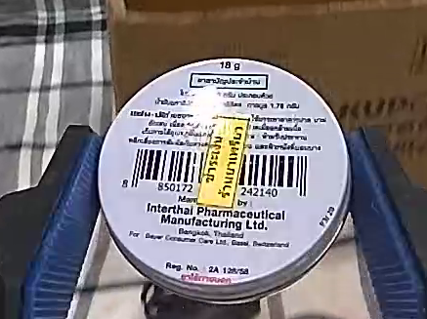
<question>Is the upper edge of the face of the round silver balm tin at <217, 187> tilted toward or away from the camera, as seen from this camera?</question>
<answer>away from the camera</answer>
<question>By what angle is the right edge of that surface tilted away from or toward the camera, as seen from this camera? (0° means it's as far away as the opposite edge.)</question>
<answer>toward the camera by 5°</answer>
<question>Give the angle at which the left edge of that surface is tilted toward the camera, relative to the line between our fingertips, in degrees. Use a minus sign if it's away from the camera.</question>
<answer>-5</answer>
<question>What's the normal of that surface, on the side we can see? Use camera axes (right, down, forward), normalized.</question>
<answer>x=-0.09, y=-0.40, z=-0.91</answer>
